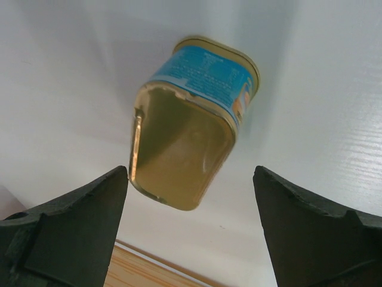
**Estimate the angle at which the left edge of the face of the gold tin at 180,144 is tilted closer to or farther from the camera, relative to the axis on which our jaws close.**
20 degrees farther

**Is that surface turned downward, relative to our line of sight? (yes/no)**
yes

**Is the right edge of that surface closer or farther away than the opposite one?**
closer

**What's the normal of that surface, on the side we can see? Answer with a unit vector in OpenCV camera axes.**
(-0.35, 0.62, -0.70)

